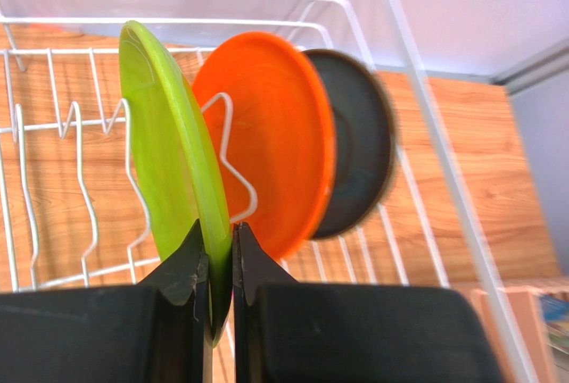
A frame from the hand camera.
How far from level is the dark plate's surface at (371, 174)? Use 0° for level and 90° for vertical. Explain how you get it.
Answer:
Normal (right, down, forward): x=-0.50, y=-0.01, z=-0.86
Up: x=0.47, y=-0.24, z=-0.85
Result: 60°
